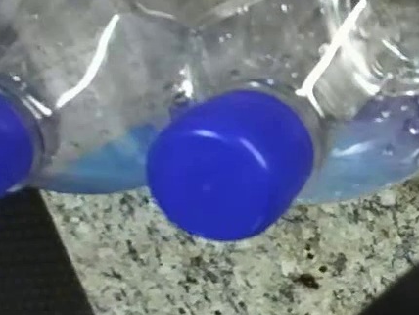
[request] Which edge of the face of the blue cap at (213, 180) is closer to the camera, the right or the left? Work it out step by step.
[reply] Normal (right, down, forward): x=-0.41, y=0.38, z=-0.83
Result: The right edge.
